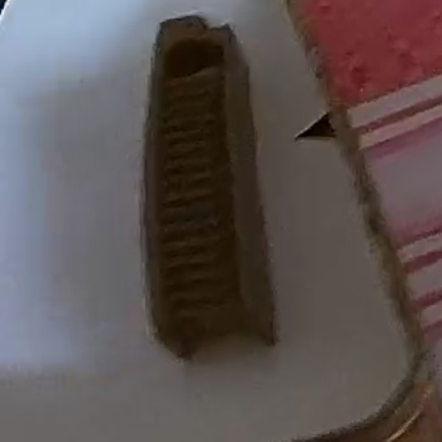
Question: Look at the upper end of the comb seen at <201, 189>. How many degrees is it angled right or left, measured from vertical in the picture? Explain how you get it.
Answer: Ends: upper <195, 16>; lower <210, 359>
Result: 3 deg left.

